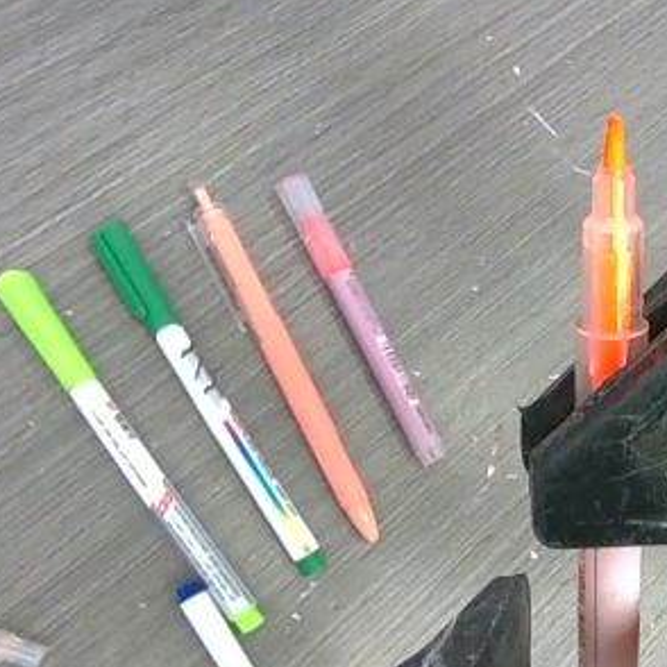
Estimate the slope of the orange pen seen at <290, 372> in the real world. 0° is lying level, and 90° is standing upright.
0°.

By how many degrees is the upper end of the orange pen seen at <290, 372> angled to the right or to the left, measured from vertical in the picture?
27° left.

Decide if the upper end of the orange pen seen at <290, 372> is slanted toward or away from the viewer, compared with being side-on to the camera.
Away.

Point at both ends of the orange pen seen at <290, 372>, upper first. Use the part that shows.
<195, 186> and <375, 540>

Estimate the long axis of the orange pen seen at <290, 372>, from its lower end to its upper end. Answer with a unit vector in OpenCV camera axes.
(-0.42, -0.88, 0.21)

